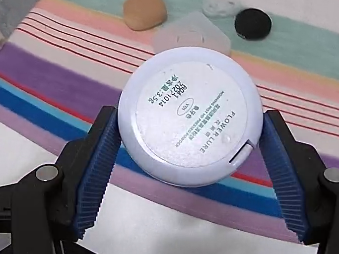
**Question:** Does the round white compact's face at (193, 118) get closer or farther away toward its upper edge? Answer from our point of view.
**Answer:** farther away

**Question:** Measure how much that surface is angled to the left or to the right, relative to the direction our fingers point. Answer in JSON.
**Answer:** {"direction": "left", "degrees": 1}

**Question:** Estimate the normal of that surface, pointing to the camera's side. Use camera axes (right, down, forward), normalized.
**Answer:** [-0.06, -0.20, -0.98]

